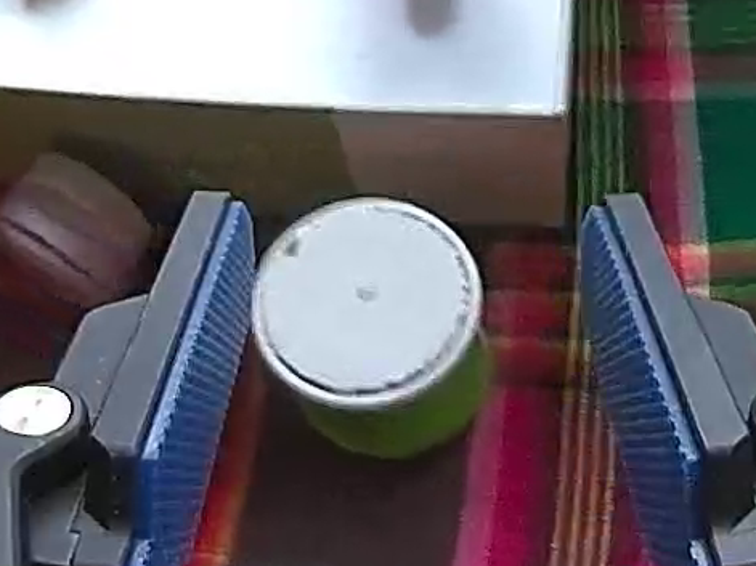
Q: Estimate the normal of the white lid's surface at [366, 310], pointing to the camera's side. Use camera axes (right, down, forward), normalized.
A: (-0.15, -0.43, -0.89)
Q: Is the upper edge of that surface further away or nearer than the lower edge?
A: Further away
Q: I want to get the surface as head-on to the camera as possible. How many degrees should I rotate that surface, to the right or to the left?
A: Turn it 10° to the right
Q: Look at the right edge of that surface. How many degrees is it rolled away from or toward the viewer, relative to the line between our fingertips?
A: 8° toward the viewer
